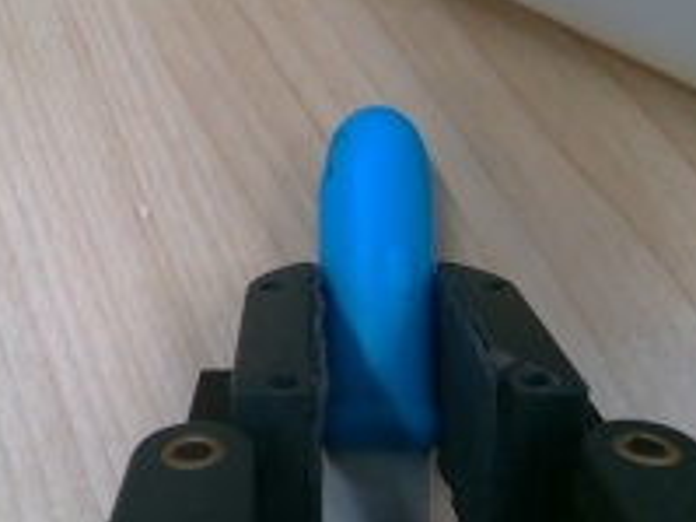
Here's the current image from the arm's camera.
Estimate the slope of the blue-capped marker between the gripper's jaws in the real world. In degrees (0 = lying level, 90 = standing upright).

1 degree.

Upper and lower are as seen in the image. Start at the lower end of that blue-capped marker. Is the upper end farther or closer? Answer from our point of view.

Farther.

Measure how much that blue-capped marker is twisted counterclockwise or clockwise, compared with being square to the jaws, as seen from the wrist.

0 degrees.

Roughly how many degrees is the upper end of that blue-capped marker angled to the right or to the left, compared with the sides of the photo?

Left by 1 degree.

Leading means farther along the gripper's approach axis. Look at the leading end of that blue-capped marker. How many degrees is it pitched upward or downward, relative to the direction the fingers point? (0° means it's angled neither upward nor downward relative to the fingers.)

Up by 59 degrees.

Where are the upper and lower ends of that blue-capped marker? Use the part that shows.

(373, 106) and (380, 447)

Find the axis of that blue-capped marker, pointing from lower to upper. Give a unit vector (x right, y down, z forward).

(-0.01, -0.97, 0.24)

